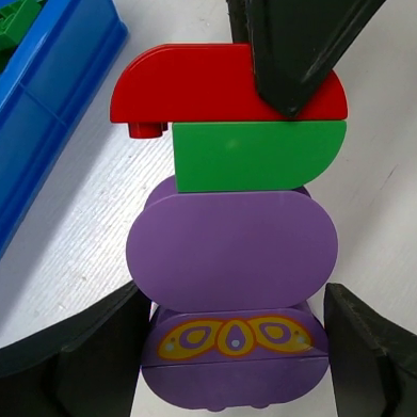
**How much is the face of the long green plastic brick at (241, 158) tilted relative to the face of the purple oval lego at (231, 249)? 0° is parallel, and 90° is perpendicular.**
3°.

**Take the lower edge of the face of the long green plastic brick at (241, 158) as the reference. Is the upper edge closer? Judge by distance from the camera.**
Yes.

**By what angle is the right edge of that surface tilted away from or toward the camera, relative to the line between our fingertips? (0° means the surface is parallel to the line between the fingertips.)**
Away from the camera by 5°.

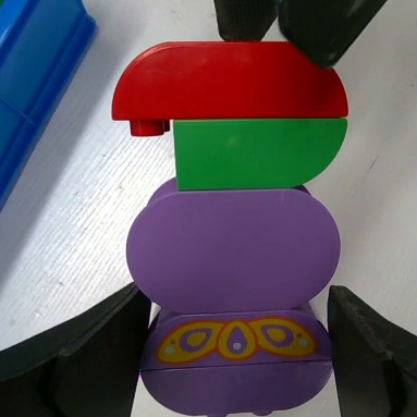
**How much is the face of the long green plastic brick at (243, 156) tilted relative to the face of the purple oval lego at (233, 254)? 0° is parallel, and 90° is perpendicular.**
1°.

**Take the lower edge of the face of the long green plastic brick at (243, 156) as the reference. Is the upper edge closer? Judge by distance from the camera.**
Yes.

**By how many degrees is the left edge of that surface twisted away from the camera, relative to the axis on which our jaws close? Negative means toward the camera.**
-6

